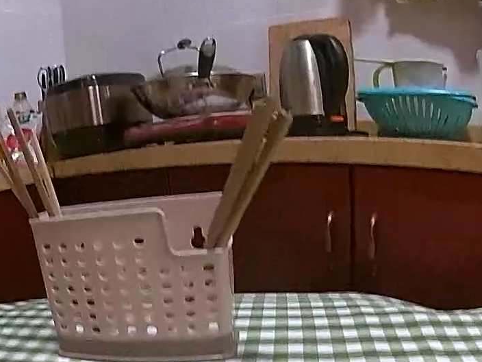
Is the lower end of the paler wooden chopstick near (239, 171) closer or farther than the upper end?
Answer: Farther
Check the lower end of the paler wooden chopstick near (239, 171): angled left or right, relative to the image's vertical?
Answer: Left
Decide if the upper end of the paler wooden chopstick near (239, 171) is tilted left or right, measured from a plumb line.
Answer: Right
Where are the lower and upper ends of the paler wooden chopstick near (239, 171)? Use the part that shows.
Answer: (208, 245) and (269, 98)
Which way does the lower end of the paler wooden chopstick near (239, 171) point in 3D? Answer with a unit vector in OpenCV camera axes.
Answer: (-0.34, 0.81, 0.49)
